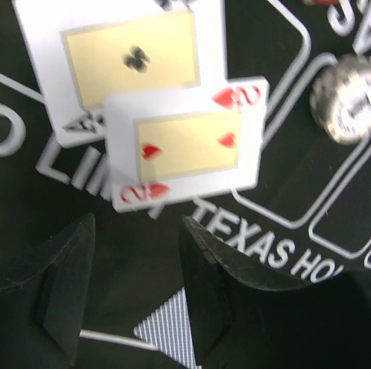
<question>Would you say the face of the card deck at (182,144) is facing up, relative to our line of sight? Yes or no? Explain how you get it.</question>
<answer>Normal (right, down, forward): x=0.38, y=0.41, z=-0.83
Result: no</answer>
